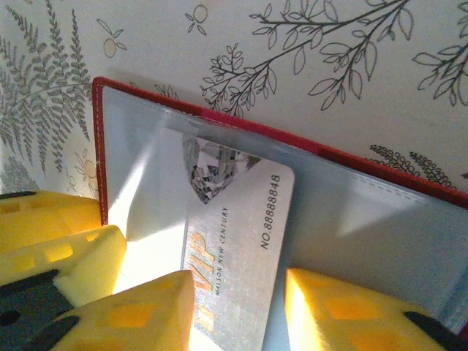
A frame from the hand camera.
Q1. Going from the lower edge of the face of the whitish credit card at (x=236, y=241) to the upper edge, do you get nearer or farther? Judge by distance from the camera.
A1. nearer

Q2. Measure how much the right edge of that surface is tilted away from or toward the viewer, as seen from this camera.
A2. toward the viewer by 38 deg

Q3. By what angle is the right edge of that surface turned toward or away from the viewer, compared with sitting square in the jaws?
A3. toward the viewer by 35 deg

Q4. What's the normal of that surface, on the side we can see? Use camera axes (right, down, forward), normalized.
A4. (-0.57, 0.24, -0.79)

